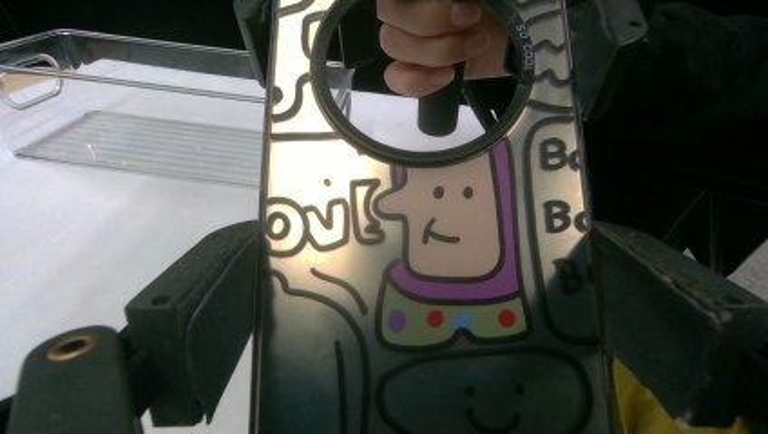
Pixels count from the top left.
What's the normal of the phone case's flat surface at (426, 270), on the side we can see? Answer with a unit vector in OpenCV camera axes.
x=-0.01, y=-0.21, z=-0.98
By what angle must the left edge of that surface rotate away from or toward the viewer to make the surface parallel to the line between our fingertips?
0°
